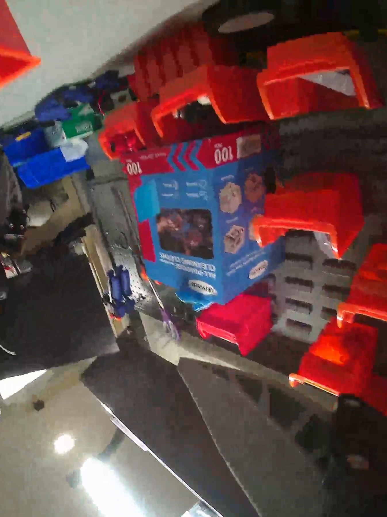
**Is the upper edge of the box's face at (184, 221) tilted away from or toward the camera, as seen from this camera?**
toward the camera

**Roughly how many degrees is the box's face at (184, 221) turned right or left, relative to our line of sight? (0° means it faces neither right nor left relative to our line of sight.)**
43° left

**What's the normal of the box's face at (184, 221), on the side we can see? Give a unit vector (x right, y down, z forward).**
[-0.64, 0.37, -0.67]

